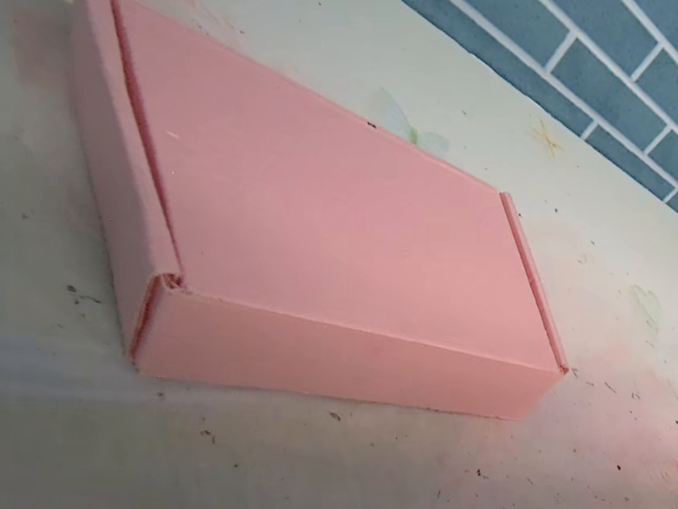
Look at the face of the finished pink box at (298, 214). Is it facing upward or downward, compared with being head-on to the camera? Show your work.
Normal (right, down, forward): [0.43, -0.62, -0.66]
Result: up
